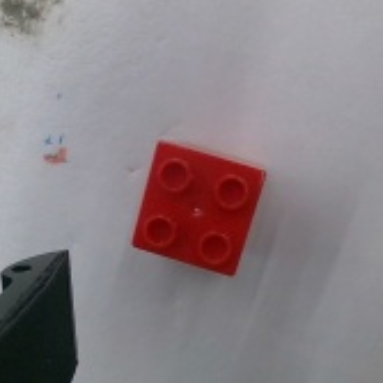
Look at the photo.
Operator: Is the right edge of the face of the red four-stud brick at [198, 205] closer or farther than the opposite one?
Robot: Closer.
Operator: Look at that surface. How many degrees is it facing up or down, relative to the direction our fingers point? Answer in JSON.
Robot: {"direction": "up", "degrees": 7}
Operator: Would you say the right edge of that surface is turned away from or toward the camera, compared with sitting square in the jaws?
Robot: Toward.
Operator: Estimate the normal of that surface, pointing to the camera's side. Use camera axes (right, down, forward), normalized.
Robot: x=-0.15, y=0.05, z=-0.99
